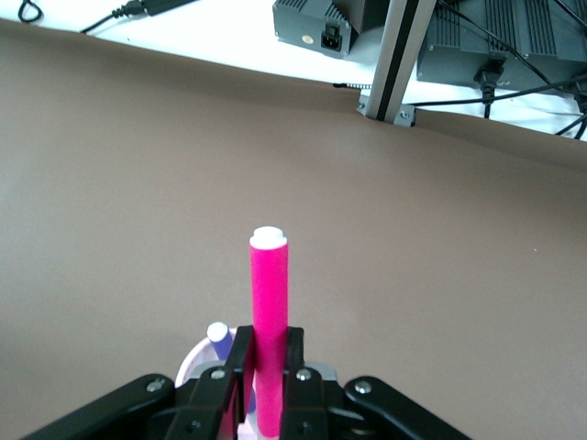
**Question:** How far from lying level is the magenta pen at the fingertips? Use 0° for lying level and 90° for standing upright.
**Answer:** 44 deg

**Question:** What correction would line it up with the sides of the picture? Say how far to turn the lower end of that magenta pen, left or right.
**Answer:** 0 deg

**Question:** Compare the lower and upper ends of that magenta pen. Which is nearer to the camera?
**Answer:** the upper end

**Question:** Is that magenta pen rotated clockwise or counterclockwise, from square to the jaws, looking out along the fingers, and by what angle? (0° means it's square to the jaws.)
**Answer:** clockwise by 2 deg

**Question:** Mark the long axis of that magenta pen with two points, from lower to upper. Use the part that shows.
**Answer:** (270,436) and (270,226)

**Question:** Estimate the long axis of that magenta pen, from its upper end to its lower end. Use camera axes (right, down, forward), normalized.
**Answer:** x=-0.03, y=0.94, z=0.34

